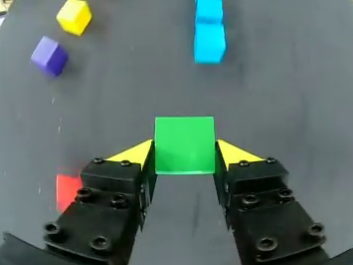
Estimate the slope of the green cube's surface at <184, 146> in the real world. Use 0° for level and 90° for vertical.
6 degrees
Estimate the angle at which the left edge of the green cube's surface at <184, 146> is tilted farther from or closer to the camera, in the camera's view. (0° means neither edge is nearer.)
2 degrees farther from the camera
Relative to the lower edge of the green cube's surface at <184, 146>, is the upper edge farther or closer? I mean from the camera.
Farther
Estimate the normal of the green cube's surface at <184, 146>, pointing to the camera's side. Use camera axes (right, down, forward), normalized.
(-0.06, -0.23, -0.97)
